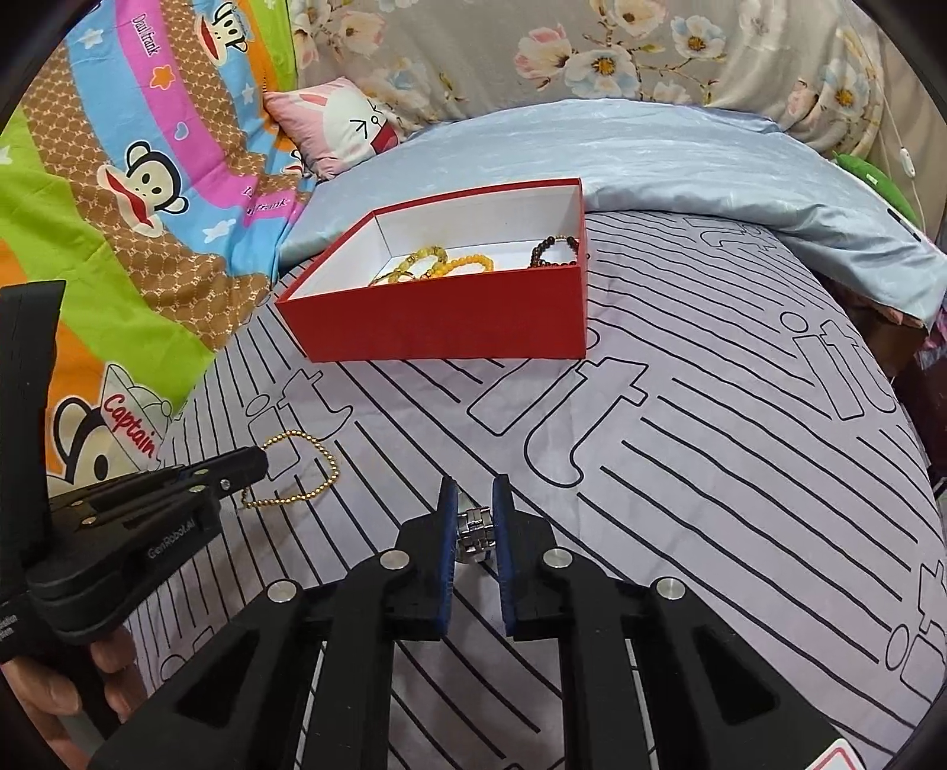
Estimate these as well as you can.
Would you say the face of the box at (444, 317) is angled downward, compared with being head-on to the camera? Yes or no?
Yes
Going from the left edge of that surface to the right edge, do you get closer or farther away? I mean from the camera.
Closer
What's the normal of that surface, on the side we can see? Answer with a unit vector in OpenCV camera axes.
(-0.23, 0.75, -0.61)
